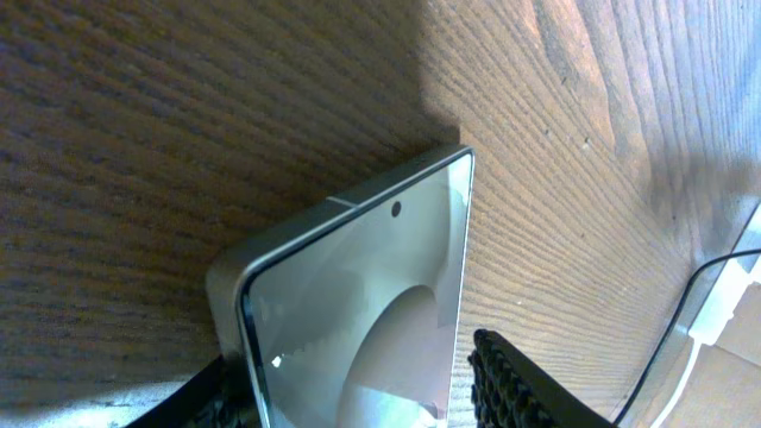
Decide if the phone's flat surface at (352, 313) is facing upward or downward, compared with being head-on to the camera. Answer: Down.
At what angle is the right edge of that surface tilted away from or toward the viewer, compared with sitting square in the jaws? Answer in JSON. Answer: {"direction": "away", "degrees": 47}
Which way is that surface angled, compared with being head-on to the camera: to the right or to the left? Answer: Right.
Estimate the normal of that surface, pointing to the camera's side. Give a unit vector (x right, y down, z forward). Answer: x=0.73, y=0.25, z=-0.64
